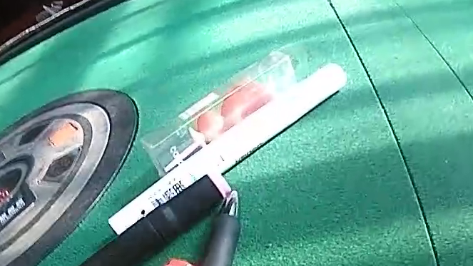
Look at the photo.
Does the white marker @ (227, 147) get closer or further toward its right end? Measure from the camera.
Further
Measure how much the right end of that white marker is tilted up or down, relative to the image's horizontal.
Up by 33 deg
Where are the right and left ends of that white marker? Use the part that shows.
(346, 73) and (112, 228)
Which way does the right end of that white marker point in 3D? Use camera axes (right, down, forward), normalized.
[0.76, -0.51, 0.42]
